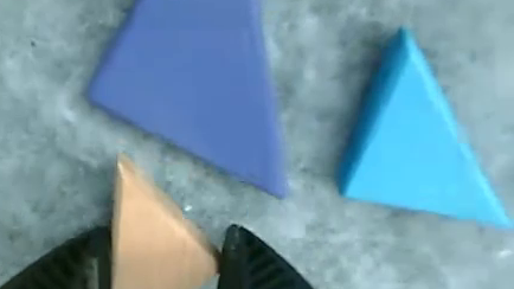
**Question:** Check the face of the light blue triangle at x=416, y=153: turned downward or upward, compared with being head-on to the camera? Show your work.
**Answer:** Normal (right, down, forward): (0.07, 0.50, -0.86)
Result: Down

